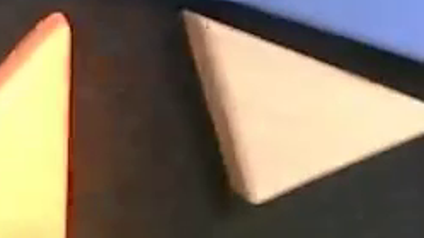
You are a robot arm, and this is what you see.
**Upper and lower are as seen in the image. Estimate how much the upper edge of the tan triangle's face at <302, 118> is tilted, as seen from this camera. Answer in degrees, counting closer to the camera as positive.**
21

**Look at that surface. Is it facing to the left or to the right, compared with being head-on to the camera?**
to the right

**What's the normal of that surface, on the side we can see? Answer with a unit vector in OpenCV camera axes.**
(0.39, 0.31, -0.87)

